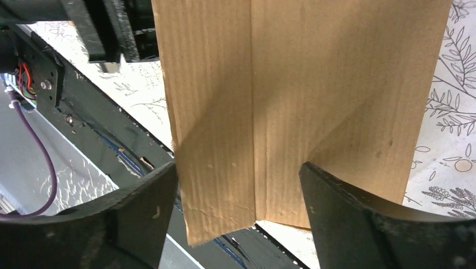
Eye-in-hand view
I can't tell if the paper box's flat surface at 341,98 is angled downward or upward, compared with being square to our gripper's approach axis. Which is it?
Upward

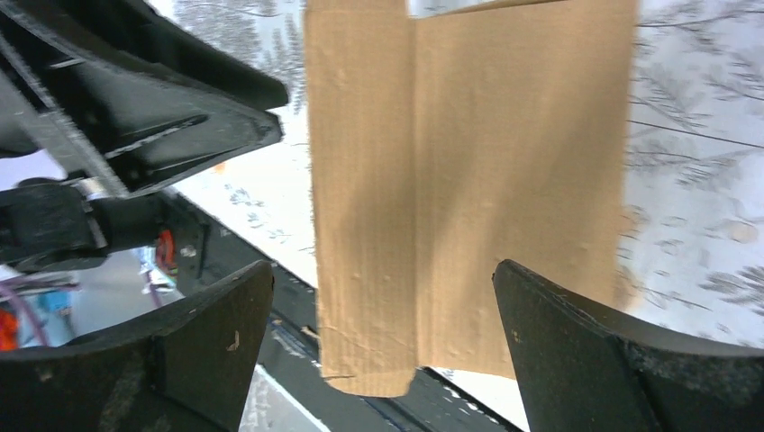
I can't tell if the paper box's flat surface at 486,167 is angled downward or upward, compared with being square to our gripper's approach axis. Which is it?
Upward

